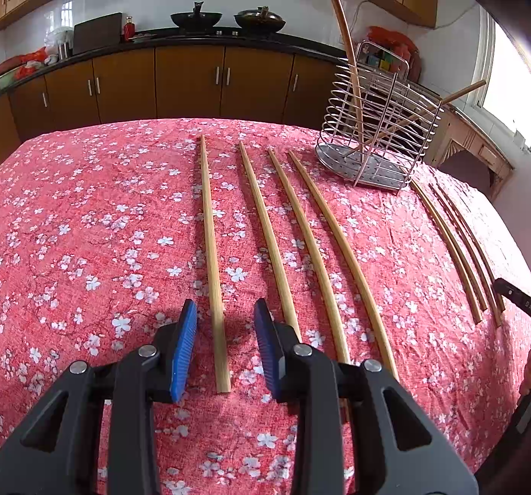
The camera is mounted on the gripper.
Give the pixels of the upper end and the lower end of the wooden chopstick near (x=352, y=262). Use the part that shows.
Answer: (x=289, y=150) and (x=394, y=382)
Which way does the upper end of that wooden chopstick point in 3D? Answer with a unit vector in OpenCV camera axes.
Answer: [-0.21, -0.78, 0.59]
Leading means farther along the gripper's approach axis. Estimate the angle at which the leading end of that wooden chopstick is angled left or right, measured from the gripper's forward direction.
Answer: 7° left
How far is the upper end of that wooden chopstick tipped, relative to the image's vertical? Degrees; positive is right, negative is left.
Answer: -24
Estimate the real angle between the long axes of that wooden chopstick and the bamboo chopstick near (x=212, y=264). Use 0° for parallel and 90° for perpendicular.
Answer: 0°
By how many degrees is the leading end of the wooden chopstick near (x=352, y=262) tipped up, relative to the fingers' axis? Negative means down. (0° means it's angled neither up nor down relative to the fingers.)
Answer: 36
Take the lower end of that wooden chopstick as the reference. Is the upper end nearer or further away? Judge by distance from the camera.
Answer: further away
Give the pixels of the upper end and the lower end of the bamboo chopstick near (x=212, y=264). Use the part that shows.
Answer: (x=202, y=134) and (x=225, y=392)
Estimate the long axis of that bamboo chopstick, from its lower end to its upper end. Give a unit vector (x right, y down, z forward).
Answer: [-0.21, -0.78, 0.59]
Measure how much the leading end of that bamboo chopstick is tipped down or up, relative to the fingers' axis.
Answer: 36° up
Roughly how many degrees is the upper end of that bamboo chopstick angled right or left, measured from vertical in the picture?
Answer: 5° left
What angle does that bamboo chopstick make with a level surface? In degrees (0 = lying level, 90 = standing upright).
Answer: 0°
